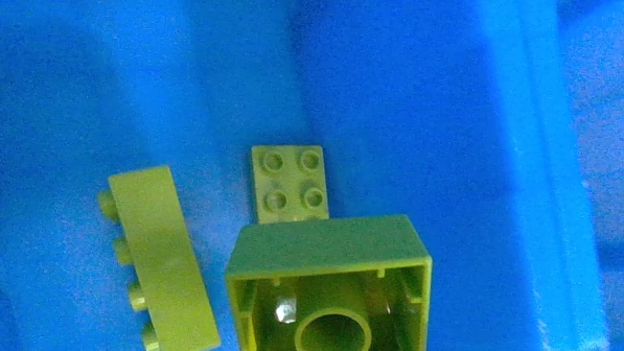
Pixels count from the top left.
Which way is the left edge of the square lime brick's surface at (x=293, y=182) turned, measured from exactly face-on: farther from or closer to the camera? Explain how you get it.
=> Normal (right, down, forward): (0.25, -0.14, -0.96)
Result: Closer to the camera
